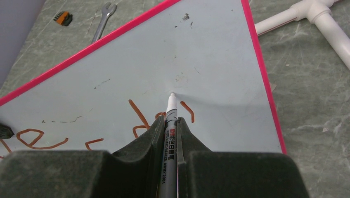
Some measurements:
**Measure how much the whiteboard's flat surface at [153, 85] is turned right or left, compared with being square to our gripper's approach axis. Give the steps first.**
Normal (right, down, forward): x=0.09, y=0.52, z=-0.85
Fingers: x=0.02, y=-0.77, z=0.64
Result: right by 7 degrees

